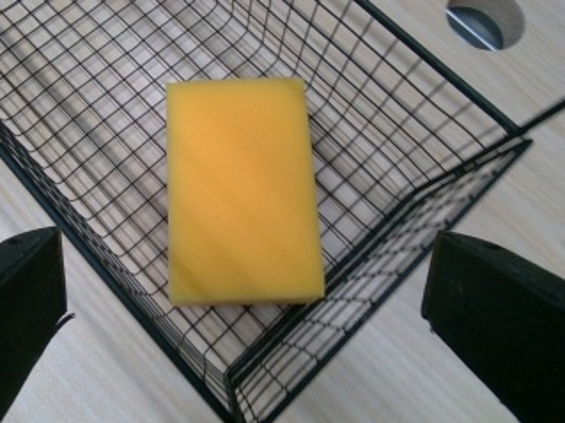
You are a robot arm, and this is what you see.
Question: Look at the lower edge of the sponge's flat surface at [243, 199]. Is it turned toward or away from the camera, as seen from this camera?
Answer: toward

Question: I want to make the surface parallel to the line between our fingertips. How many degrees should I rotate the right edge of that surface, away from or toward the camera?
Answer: turn it 2 degrees away from the camera

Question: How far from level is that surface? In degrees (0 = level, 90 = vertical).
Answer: 3 degrees

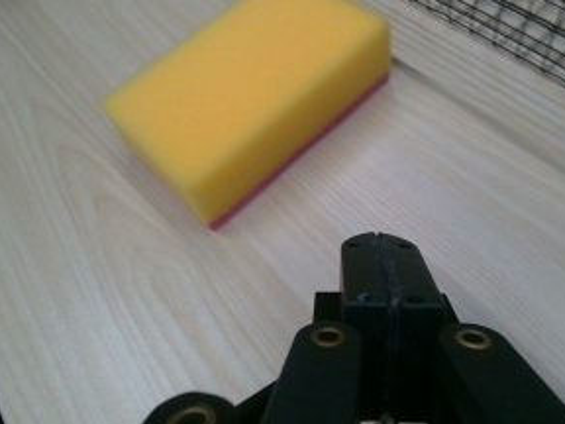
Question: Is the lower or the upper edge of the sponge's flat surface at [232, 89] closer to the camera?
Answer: lower

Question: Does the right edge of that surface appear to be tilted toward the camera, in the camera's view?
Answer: yes

